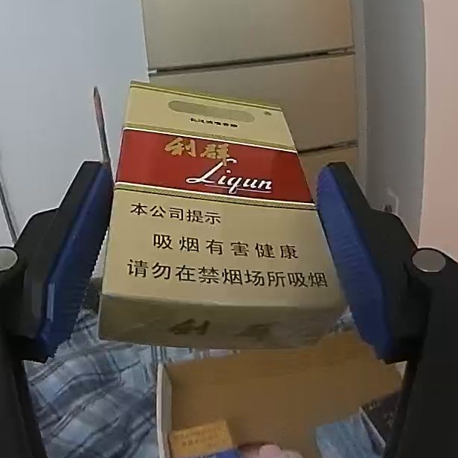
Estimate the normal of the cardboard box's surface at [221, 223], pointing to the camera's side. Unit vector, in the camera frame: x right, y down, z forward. [0.27, -0.61, -0.75]
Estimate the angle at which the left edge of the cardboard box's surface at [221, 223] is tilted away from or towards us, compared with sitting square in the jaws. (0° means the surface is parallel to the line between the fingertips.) 14 degrees towards
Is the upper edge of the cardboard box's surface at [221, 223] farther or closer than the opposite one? farther
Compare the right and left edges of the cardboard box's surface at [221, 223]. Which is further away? right
